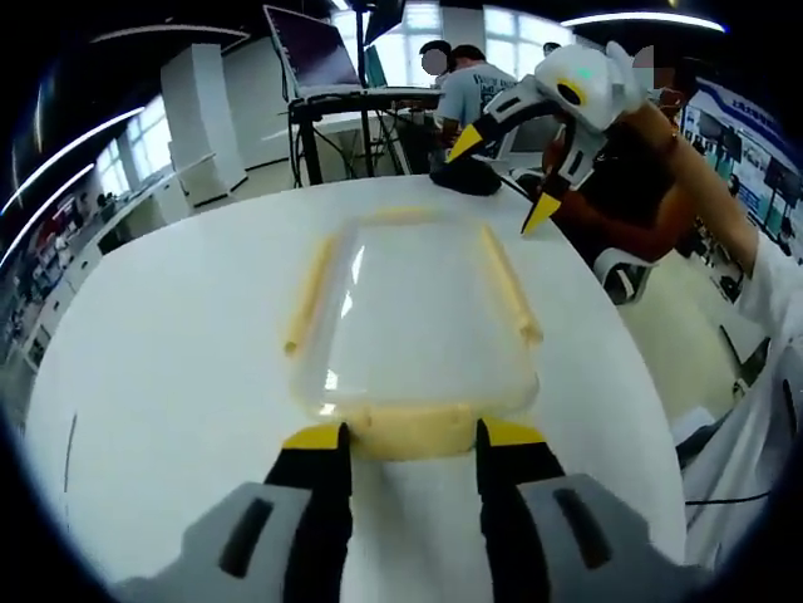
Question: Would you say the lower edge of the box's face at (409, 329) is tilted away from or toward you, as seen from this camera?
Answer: Toward.

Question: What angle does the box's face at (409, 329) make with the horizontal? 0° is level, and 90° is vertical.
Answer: 0°.

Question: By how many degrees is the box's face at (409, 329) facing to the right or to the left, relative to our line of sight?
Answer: 4° left.

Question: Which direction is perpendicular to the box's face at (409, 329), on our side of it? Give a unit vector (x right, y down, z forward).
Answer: x=-0.07, y=-0.70, z=-0.71

